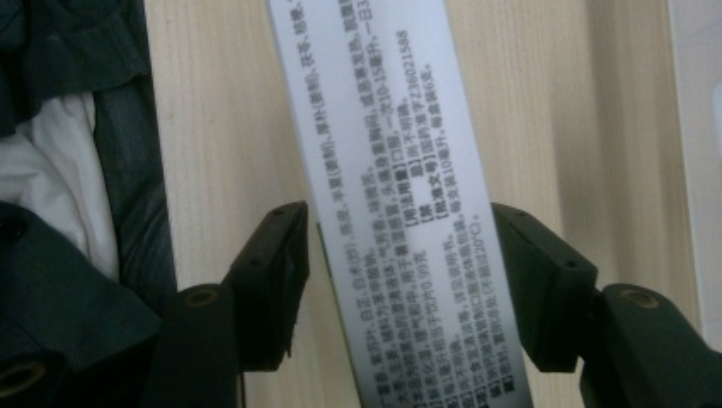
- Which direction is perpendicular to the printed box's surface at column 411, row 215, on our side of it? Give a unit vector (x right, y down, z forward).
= [0.06, 0.04, -1.00]
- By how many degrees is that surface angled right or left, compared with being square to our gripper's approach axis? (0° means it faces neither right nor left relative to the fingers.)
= Right by 3°.
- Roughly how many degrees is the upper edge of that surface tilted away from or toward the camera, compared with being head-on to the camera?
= Toward by 4°.
